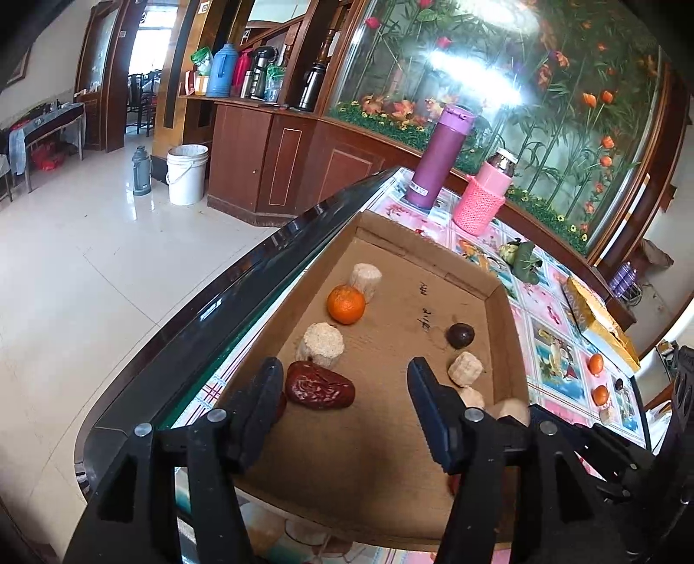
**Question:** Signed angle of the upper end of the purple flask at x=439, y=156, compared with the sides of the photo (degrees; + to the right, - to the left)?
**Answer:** 25

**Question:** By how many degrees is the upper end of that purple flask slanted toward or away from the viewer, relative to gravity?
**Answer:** 0°

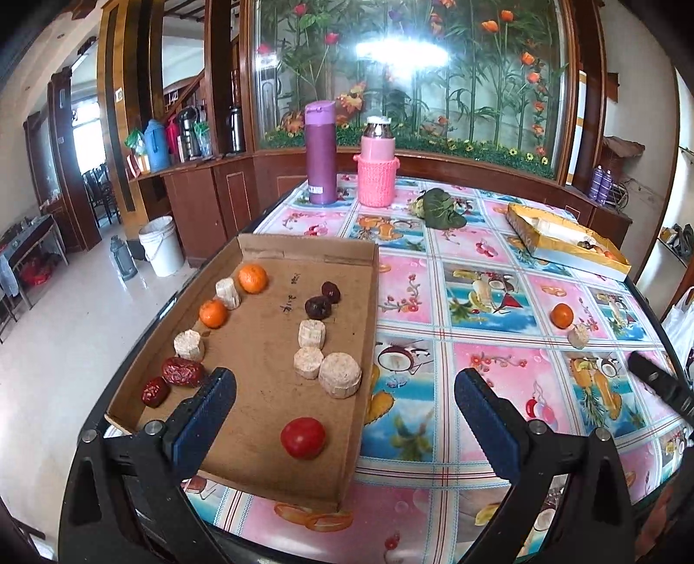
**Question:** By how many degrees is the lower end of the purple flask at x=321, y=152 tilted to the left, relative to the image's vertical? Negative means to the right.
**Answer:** -1

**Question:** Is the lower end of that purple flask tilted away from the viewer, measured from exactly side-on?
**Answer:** Yes

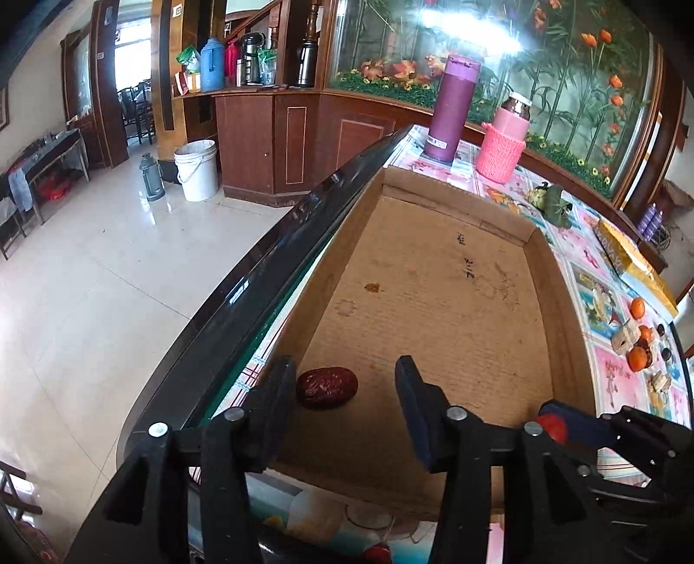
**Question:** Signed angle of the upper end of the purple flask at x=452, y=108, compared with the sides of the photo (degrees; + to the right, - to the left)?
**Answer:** 17

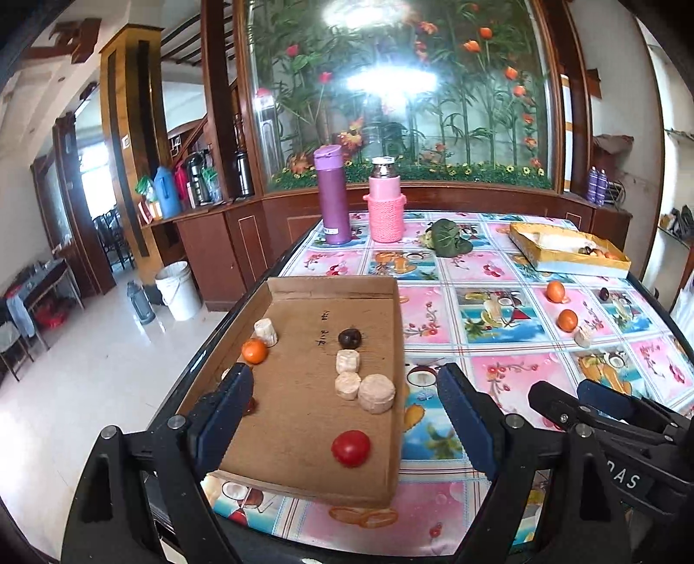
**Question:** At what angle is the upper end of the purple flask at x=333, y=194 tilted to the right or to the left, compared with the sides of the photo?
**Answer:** 7° left

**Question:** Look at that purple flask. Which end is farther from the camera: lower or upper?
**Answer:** Lower

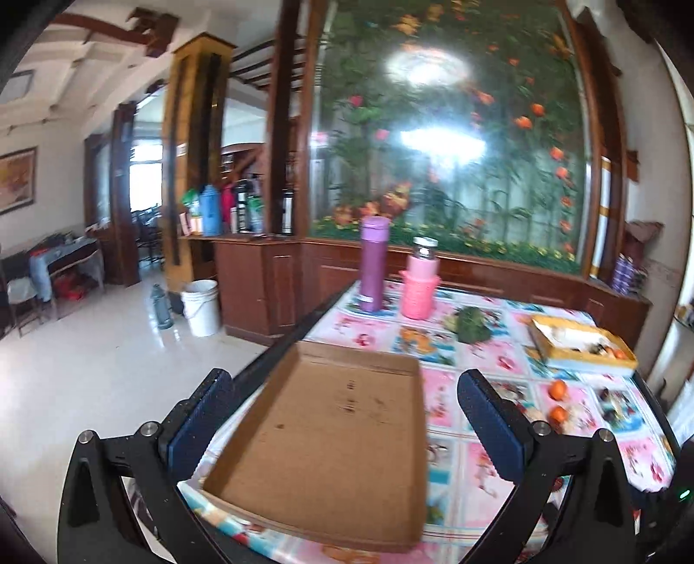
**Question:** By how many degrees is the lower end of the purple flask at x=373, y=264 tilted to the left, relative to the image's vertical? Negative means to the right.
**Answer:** 4

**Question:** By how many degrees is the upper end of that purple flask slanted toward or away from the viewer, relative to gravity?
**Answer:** 0°

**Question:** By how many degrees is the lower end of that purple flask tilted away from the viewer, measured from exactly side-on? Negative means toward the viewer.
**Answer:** 16

